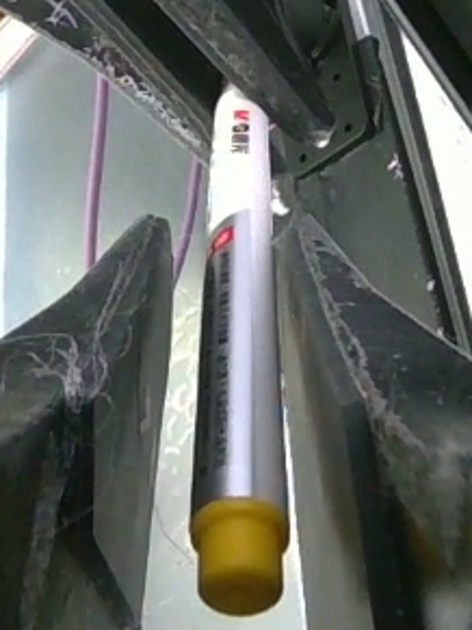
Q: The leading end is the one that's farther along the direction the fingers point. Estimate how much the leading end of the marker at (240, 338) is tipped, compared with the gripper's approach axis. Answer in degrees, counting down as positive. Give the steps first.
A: Ends: upper (242, 90); lower (237, 615)
Axis, lower to upper (right, down, forward): (0.01, -0.66, 0.75)
Fingers: (0.00, -0.88, 0.47)
Result: 21
